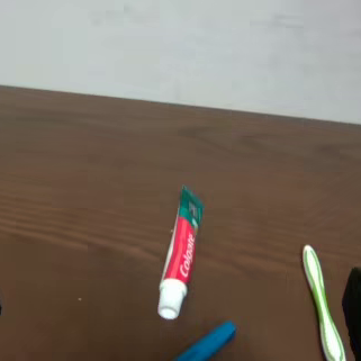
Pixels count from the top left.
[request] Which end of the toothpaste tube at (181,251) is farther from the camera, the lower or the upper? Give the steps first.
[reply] Ends: upper (195,189); lower (165,318)
Axis, lower to upper (right, down, forward): x=0.17, y=-0.56, z=0.81
Result: the upper end
